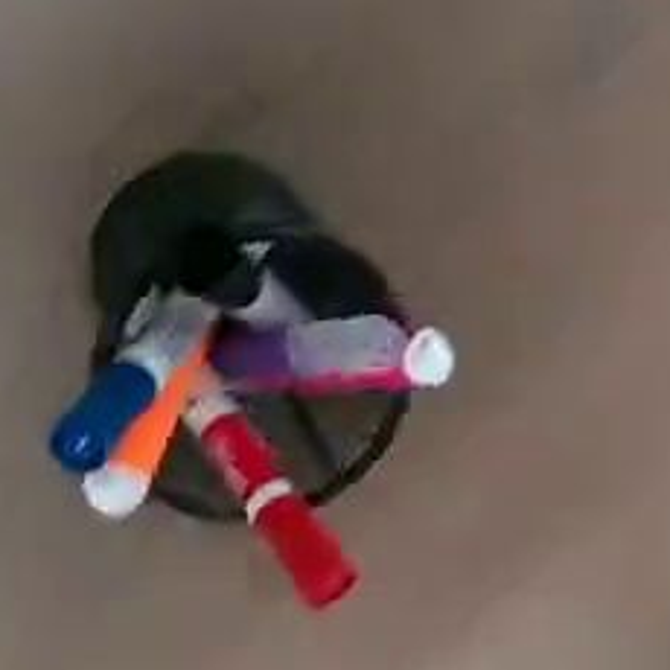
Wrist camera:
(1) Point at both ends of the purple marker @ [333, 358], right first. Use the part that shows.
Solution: [453, 355] and [211, 361]
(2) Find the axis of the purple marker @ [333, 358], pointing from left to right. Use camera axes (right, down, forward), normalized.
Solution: [0.78, -0.03, -0.63]
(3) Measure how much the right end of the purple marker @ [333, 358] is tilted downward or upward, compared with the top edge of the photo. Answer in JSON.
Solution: {"direction": "up", "degrees": 2}
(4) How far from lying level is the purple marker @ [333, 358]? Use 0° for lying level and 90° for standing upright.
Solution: 47°
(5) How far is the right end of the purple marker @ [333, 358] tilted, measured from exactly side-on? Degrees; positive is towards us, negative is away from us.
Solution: 40
